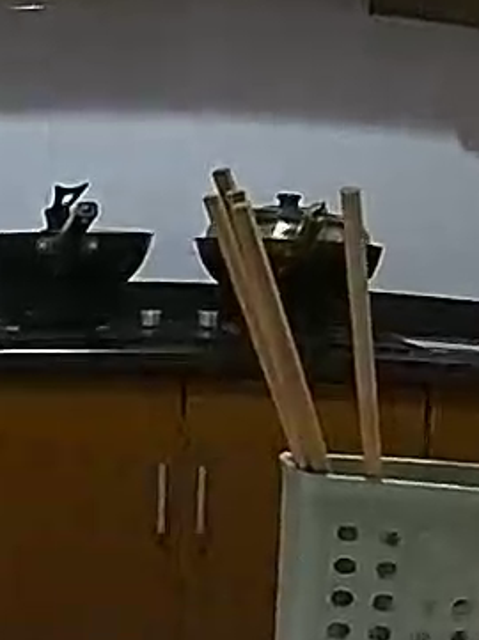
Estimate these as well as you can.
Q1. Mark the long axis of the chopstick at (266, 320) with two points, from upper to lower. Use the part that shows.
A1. (214, 170) and (314, 472)

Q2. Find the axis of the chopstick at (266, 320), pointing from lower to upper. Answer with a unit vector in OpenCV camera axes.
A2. x=-0.30, y=-0.93, z=-0.22

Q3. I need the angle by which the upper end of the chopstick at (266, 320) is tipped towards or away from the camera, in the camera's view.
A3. Towards the camera by 13 degrees.

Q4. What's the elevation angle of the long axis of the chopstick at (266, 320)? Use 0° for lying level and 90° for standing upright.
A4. 67 degrees.

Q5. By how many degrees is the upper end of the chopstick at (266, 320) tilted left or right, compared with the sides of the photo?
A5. Left by 18 degrees.

